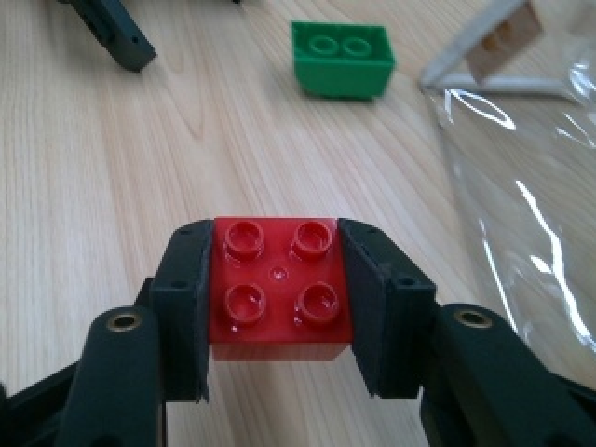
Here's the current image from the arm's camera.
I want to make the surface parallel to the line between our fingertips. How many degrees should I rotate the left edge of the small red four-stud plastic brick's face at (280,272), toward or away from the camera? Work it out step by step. Normal (right, down, forward): (0.16, -0.48, -0.86)
Line between the fingertips: (0.99, 0.01, 0.14)
Result: turn it 2 deg away from the camera
